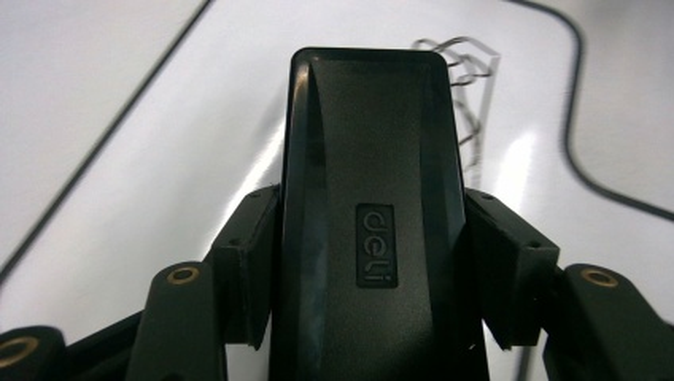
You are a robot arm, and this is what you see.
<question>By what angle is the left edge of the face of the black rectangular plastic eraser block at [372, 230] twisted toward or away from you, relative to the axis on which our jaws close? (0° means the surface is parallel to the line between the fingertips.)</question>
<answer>toward me by 2 degrees</answer>
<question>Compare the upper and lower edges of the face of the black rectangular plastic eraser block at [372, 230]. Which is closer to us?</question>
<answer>the lower edge</answer>
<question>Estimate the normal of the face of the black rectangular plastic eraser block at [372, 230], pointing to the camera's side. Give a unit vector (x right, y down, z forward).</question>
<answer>x=0.04, y=-0.36, z=-0.93</answer>
